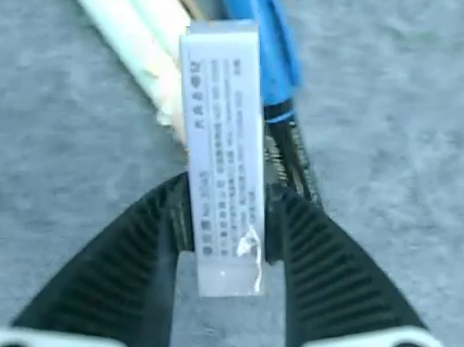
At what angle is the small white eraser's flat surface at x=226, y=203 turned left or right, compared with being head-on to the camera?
left by 1 degree
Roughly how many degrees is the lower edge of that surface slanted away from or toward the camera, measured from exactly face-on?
away from the camera by 32 degrees
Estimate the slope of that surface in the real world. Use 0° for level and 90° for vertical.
4 degrees
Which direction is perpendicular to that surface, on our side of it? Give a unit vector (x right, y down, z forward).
(0.00, 0.47, -0.88)
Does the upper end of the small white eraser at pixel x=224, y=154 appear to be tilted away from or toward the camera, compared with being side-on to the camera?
toward the camera
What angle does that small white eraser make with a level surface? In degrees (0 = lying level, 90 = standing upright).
3 degrees
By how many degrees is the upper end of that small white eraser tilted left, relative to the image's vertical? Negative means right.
3
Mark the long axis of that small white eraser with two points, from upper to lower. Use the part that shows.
x=216, y=21 and x=232, y=296
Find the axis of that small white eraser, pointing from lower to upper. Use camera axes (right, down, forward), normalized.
(-0.05, -0.87, -0.49)
